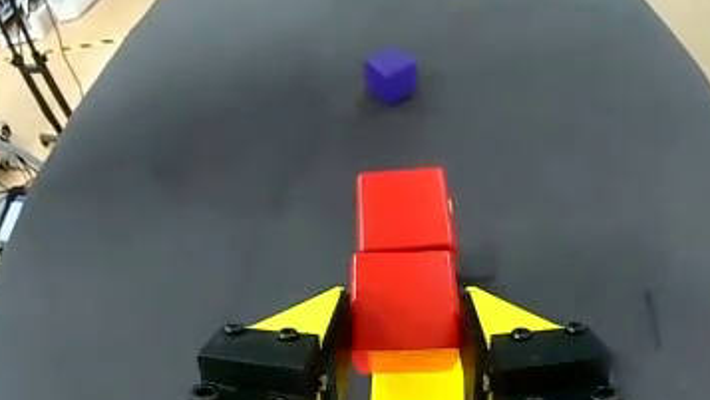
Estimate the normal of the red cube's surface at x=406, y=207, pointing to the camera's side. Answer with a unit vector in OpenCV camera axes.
x=-0.14, y=-0.57, z=-0.81

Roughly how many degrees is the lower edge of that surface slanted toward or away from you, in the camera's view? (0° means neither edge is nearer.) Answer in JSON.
{"direction": "toward", "degrees": 34}

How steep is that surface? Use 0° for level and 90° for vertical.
2°

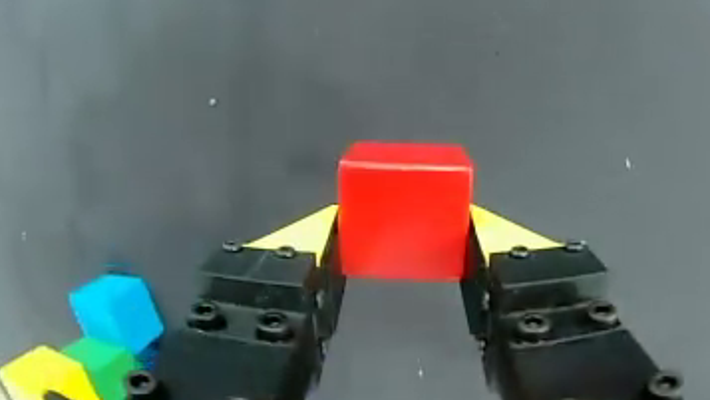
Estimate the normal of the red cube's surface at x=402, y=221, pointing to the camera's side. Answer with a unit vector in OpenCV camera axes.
x=-0.17, y=0.29, z=-0.94

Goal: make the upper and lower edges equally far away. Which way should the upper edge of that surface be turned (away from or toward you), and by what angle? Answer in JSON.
{"turn": "away", "degrees": 20}

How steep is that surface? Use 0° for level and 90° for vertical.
2°

